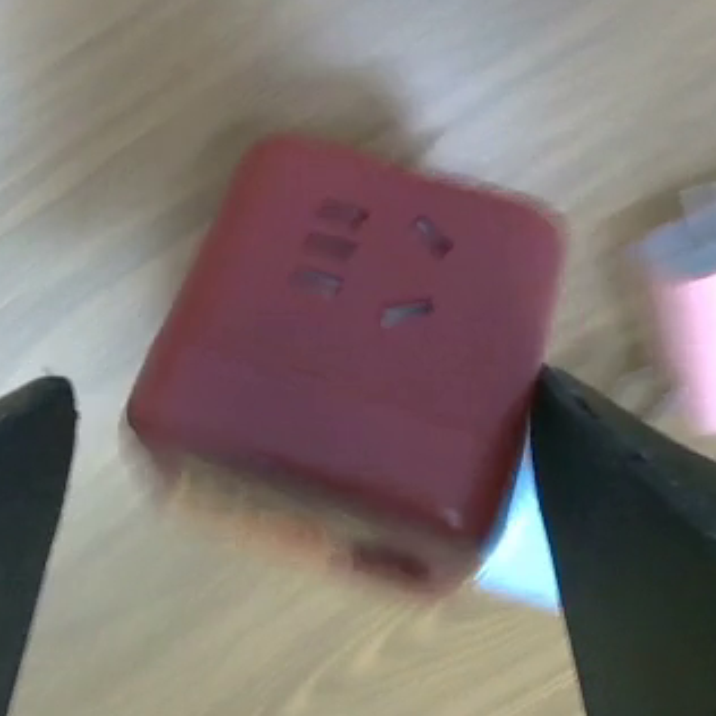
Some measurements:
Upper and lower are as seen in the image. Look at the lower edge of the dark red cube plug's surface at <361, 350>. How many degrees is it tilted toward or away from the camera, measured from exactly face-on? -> toward by 27°
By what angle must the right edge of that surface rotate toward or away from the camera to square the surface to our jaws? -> turn it toward the camera by 2°
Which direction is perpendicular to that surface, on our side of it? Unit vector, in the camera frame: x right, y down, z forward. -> (0.05, -0.44, -0.90)
